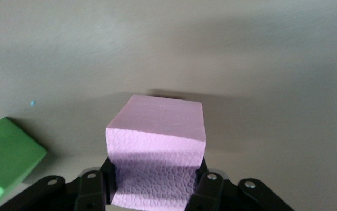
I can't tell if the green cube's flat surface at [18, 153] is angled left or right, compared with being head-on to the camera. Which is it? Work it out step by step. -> Normal (right, down, forward): [0.71, -0.65, -0.27]
Result: right
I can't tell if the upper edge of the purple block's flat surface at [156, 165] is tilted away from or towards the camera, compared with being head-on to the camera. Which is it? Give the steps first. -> Normal (right, down, forward): [-0.07, 0.37, -0.93]
Result: towards
